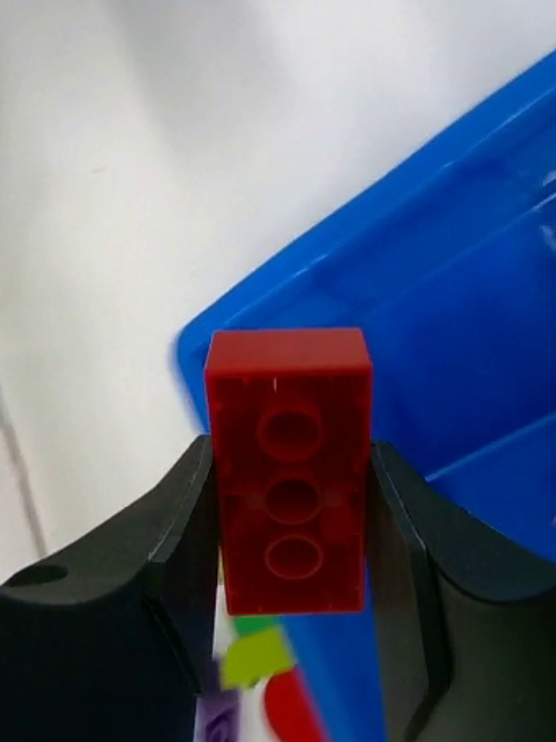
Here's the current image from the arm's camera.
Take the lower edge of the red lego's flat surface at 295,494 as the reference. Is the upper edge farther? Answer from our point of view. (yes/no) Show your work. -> Normal (right, down, forward): (0.00, 0.41, -0.91)
Result: No
